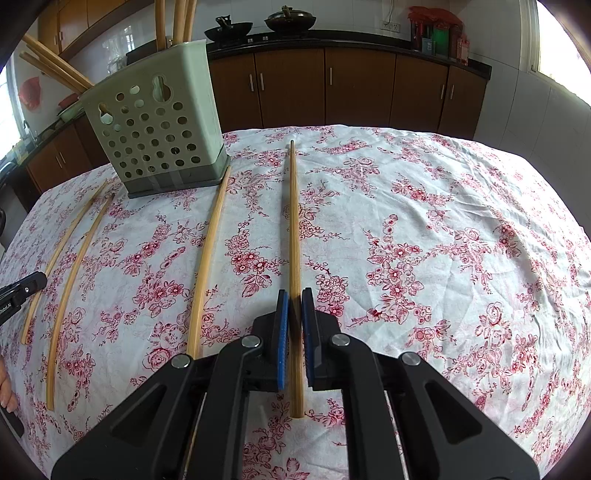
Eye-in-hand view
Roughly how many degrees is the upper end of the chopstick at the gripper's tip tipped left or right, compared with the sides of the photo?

1 deg left

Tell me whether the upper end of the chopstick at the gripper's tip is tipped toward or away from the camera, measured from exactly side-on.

away

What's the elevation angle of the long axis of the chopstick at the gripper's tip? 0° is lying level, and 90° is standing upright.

1 deg

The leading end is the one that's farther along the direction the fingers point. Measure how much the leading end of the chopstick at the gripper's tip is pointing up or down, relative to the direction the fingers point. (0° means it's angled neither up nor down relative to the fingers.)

34 deg up

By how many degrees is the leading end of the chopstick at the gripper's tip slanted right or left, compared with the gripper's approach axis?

1 deg left

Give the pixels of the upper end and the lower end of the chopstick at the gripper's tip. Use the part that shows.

(x=293, y=140) and (x=297, y=418)

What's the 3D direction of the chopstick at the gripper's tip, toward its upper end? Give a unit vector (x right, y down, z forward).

[-0.01, -0.75, 0.66]

